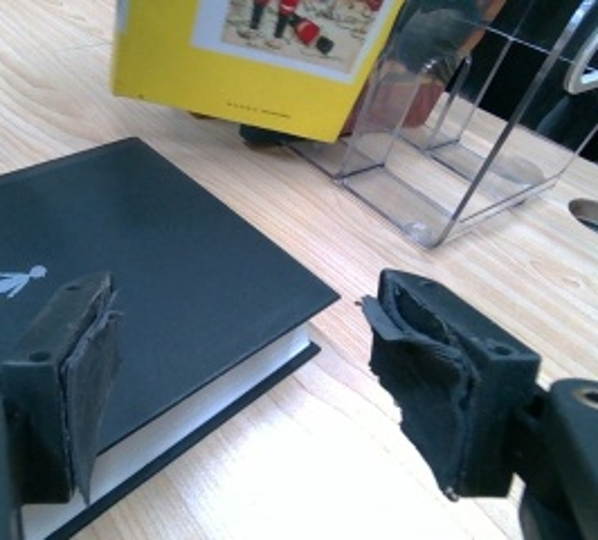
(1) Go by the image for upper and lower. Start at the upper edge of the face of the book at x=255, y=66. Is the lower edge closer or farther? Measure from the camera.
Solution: Farther
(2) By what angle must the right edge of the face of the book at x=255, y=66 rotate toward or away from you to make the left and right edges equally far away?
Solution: Turn it 5° toward me
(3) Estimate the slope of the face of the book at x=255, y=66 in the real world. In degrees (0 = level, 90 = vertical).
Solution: 87°
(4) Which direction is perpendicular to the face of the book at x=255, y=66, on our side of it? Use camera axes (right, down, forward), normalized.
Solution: (0.14, 0.65, -0.74)
